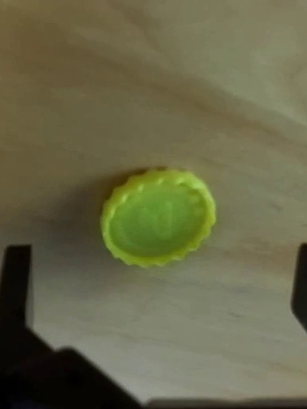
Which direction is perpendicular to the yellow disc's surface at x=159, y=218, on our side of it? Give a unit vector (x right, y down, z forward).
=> (0.25, 0.62, -0.74)
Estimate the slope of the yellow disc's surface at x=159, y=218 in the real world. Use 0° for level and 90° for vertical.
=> 1°
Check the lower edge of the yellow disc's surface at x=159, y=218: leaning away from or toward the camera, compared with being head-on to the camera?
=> away
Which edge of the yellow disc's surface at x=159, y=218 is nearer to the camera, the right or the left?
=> left
